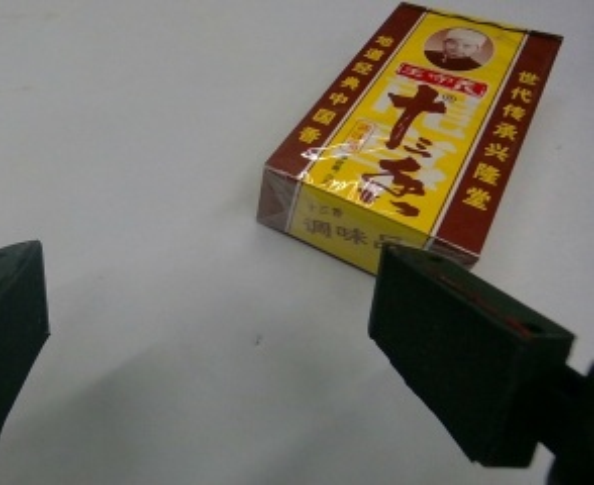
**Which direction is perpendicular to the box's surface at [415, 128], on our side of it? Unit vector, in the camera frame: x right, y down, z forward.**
x=0.17, y=-0.60, z=-0.78

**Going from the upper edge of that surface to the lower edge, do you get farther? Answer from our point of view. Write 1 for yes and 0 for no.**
0

